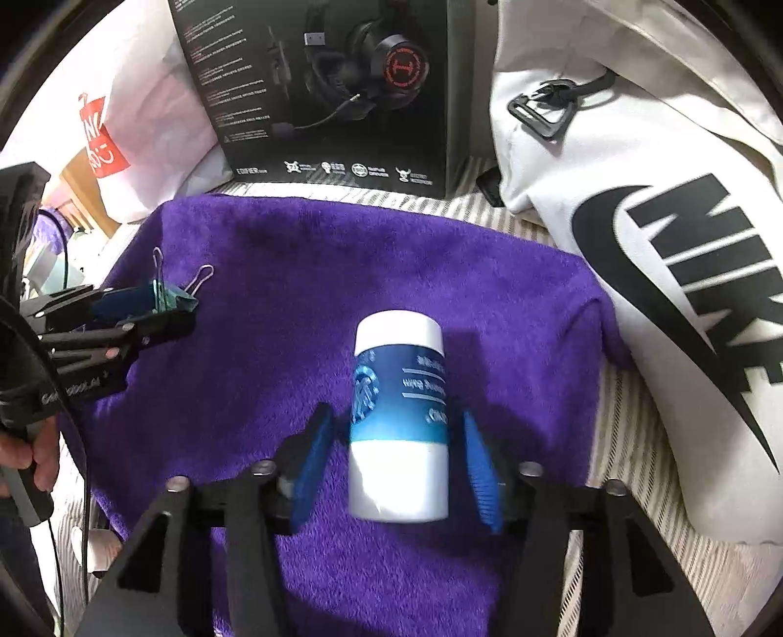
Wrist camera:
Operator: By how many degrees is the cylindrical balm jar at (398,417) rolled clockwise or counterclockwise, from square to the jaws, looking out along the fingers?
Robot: 2° clockwise
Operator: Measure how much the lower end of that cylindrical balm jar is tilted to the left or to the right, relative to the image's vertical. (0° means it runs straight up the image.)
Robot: 1° to the left
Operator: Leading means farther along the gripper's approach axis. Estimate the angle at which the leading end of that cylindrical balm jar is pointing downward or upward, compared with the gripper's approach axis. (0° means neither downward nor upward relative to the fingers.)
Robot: 47° upward
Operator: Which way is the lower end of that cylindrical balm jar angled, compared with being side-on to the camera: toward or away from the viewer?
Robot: toward the viewer
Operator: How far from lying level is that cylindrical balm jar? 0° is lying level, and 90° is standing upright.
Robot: 1°
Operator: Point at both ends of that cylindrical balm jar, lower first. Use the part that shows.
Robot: (396,522) and (401,310)
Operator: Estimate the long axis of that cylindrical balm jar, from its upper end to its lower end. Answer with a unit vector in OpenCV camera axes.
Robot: (-0.03, 0.86, -0.51)
